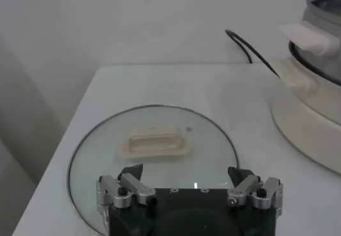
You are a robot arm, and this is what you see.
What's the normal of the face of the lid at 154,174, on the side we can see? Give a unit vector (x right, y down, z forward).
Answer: x=0.02, y=-0.76, z=-0.65
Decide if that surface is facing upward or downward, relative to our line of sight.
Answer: up
